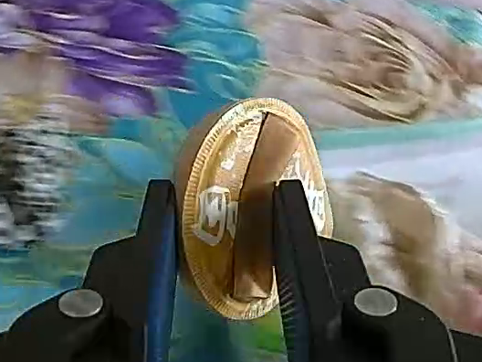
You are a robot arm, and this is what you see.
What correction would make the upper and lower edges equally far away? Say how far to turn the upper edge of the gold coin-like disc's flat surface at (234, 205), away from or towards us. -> turn it 7° away from us
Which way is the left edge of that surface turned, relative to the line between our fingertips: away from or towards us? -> towards us
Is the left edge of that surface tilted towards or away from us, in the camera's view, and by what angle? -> 38° towards us
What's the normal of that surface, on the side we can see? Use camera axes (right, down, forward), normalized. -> x=0.62, y=0.06, z=-0.78
